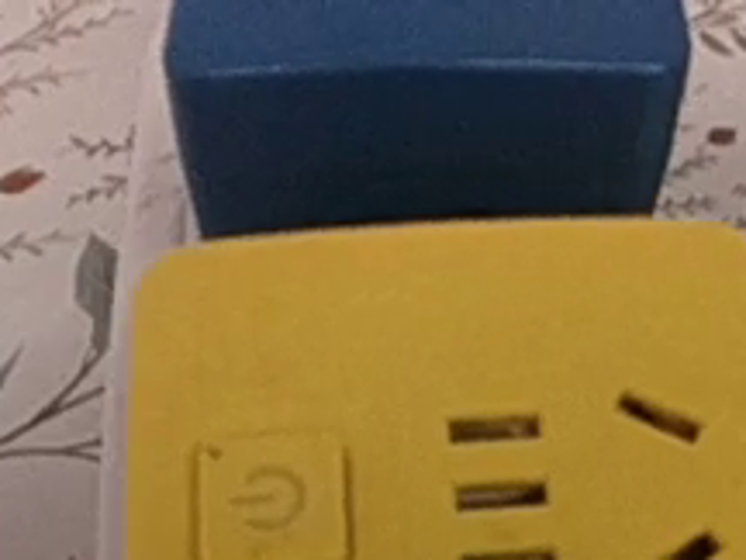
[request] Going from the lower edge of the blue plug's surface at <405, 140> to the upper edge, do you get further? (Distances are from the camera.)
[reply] no
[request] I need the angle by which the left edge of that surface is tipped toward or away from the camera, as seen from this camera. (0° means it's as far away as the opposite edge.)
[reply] 0°
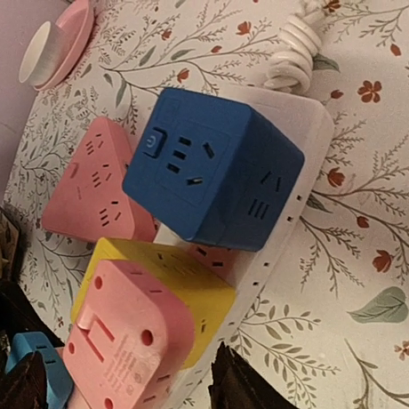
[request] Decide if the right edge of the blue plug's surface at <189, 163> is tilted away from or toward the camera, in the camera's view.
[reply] toward the camera
